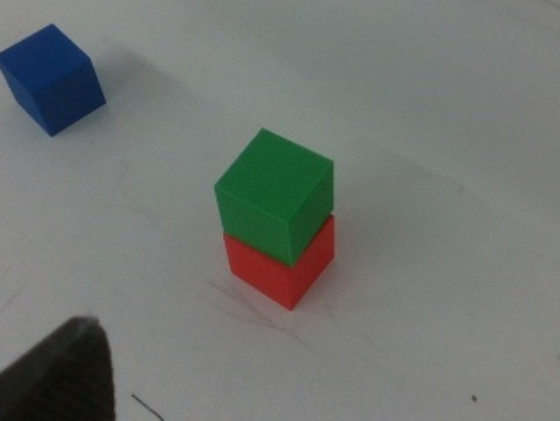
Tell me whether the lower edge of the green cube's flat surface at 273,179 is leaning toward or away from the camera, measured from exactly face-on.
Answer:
toward
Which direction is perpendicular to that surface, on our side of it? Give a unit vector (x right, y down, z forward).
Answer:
[-0.06, -0.50, -0.86]
